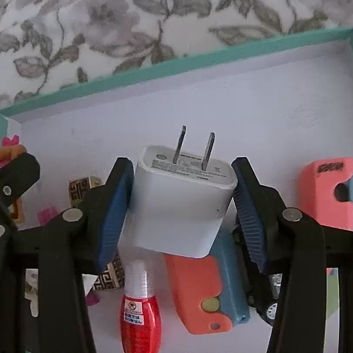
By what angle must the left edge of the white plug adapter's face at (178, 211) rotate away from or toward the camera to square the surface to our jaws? Turn it toward the camera by 3°.
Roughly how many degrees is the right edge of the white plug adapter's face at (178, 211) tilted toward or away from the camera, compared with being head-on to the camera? Toward the camera by 4°.
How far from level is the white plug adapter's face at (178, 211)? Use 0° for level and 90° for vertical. 38°.
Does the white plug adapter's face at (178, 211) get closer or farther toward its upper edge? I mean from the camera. Closer.
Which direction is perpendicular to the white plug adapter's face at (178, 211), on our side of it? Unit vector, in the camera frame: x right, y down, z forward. x=-0.06, y=0.53, z=-0.85
